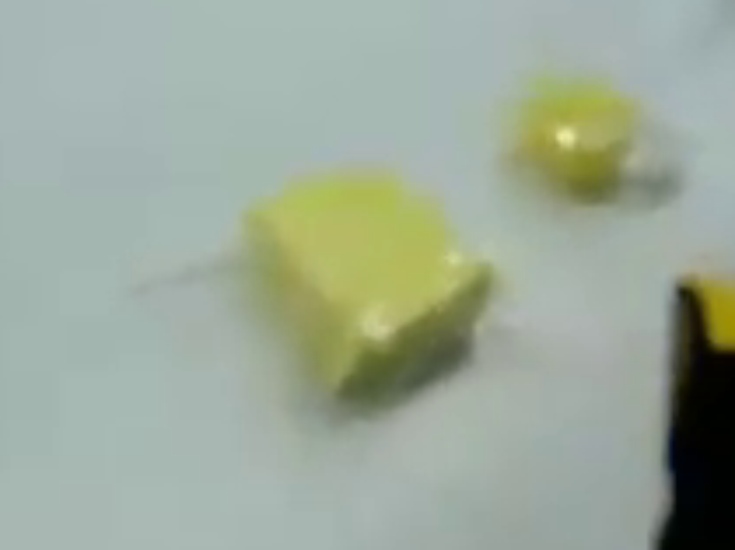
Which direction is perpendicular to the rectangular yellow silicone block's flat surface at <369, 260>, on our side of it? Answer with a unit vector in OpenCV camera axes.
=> [0.21, -0.68, -0.70]
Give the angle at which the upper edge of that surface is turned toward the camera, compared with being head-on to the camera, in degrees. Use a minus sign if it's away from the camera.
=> -45
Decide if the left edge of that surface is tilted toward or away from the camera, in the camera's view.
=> toward the camera
